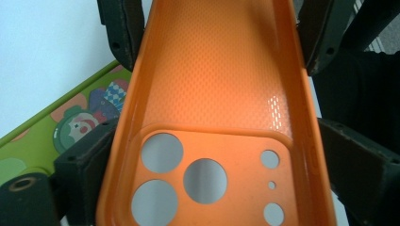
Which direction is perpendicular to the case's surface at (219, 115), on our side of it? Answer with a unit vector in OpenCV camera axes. (0.02, -0.41, -0.91)
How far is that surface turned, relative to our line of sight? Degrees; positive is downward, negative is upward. -23
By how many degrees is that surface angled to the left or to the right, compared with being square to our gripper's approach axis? To the right by 2°
